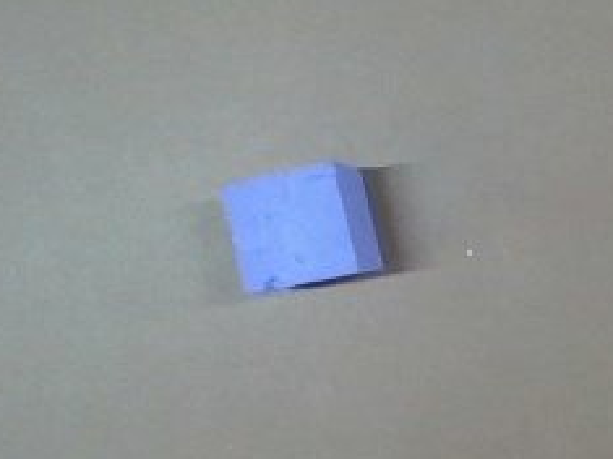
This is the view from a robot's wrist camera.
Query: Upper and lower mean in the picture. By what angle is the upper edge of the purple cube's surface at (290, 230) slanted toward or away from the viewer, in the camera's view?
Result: 0 degrees
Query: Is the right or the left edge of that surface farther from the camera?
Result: The left edge
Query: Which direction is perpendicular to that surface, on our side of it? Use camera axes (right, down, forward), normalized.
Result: x=-0.27, y=0.00, z=-0.96
